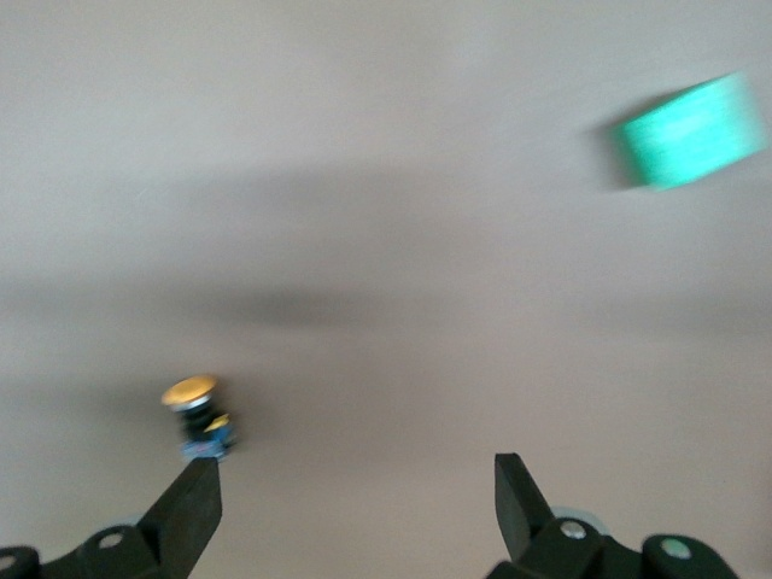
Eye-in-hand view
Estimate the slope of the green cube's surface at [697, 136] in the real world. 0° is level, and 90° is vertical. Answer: 1°
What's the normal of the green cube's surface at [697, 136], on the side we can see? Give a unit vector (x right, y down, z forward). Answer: [-0.15, 0.25, -0.96]
